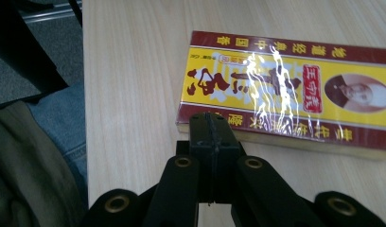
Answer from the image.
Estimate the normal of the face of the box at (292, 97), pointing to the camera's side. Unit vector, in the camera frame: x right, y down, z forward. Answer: [-0.02, -0.27, -0.96]
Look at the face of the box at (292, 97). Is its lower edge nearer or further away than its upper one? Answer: nearer
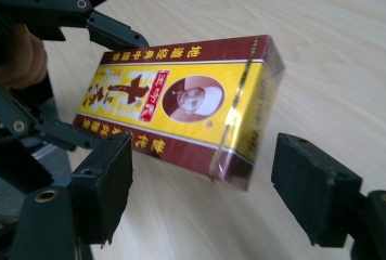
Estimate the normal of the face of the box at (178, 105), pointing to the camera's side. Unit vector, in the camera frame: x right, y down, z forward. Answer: [-0.51, -0.32, -0.80]
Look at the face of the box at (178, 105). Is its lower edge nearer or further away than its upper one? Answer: nearer
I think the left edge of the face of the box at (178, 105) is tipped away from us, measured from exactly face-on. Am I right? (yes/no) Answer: yes
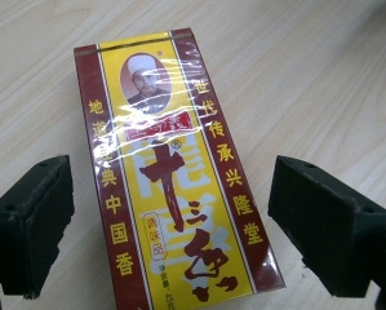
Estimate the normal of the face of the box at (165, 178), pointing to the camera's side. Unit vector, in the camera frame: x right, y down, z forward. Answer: [0.15, -0.37, -0.92]
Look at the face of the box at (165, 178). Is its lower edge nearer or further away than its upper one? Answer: nearer
